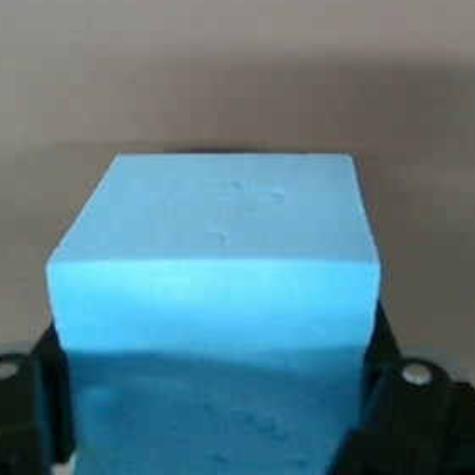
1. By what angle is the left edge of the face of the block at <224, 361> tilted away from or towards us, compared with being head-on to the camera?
Away from us by 3°
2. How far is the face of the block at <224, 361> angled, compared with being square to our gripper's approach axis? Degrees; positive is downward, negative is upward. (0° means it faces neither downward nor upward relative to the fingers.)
5
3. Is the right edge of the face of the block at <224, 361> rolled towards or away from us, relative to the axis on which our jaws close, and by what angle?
Away from us by 1°
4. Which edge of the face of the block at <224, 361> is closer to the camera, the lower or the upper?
The upper edge
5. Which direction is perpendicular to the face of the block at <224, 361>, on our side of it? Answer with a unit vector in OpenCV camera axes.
(-0.03, 0.43, -0.90)
